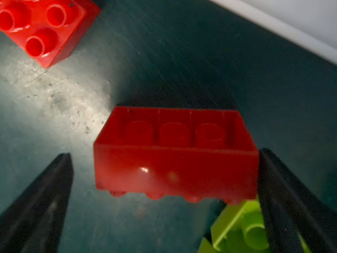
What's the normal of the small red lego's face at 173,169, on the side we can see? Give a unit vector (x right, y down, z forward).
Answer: (-0.02, 0.48, -0.88)
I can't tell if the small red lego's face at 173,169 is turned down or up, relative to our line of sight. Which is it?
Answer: down
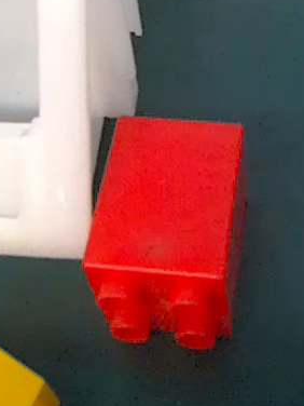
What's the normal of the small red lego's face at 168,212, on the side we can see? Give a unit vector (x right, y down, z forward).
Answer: (-0.13, -0.48, -0.87)
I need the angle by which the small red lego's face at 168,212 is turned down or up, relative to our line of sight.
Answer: 28 degrees up
